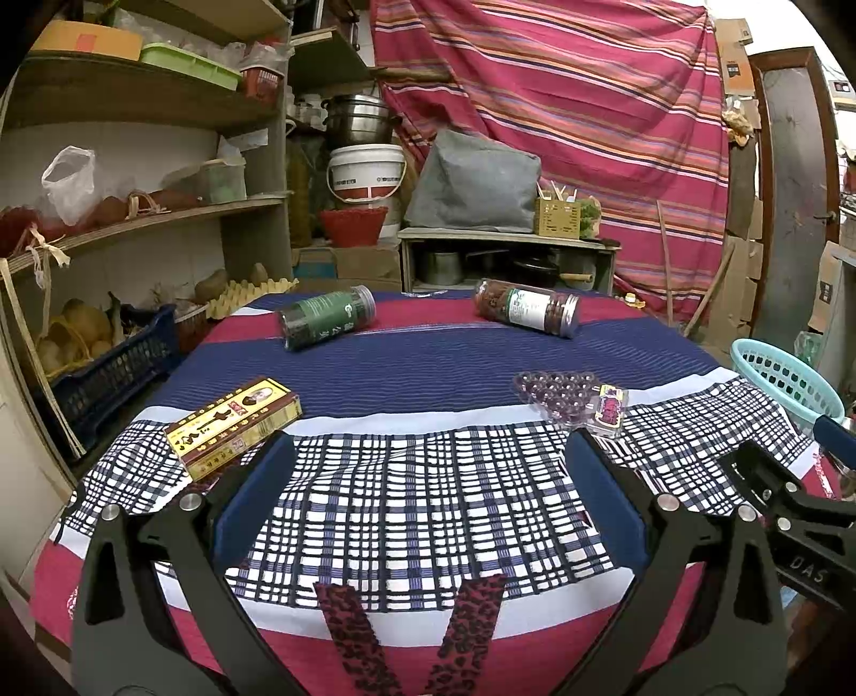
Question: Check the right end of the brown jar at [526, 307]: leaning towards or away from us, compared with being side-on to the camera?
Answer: towards

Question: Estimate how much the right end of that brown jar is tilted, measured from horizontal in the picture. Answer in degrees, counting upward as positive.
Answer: -12

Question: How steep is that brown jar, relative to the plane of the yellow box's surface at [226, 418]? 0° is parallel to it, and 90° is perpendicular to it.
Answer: 3°

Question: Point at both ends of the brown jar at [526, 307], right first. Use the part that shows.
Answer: [578, 319] and [473, 296]

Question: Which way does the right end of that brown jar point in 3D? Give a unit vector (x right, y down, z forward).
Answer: (0.78, 0.25, -0.57)

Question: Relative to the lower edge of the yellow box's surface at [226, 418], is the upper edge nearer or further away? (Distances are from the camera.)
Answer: further away

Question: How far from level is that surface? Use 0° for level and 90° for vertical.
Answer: 3°

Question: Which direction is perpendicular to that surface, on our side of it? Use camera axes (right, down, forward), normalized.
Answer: (0.02, -0.89, -0.45)

